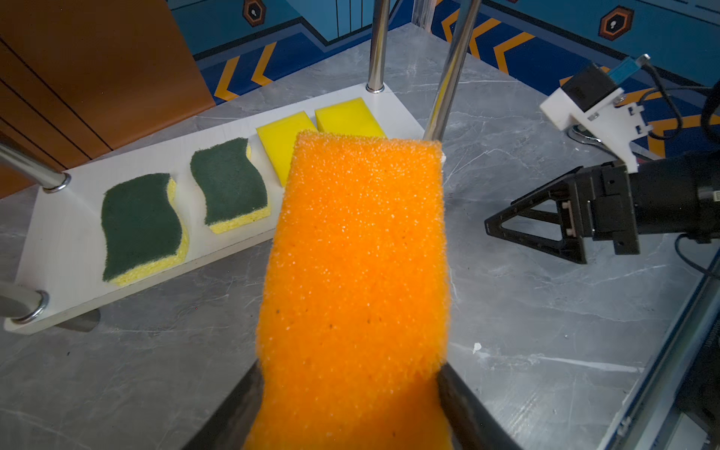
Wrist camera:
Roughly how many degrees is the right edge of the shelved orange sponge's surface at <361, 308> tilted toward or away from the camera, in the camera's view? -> away by 2 degrees
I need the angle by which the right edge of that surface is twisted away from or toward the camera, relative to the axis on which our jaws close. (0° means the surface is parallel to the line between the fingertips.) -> 0 degrees
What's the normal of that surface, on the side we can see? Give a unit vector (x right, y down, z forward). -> [0.03, -0.41, -0.91]
